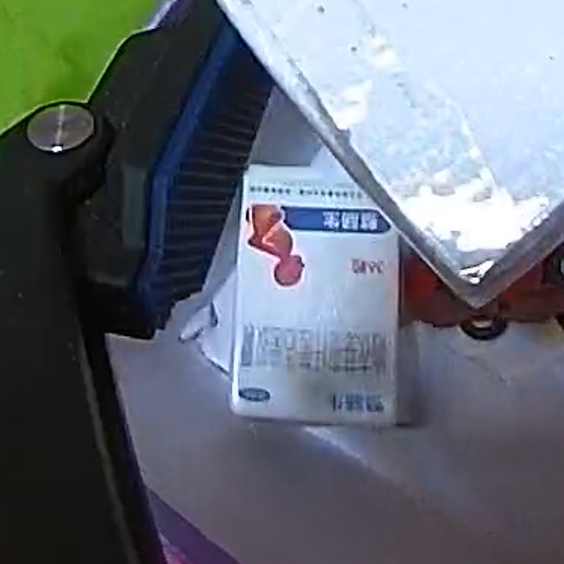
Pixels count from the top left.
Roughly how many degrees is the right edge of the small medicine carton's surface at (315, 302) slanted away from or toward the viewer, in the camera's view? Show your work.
Normal (right, down, forward): x=-0.25, y=-0.13, z=-0.96
Result: toward the viewer by 13°
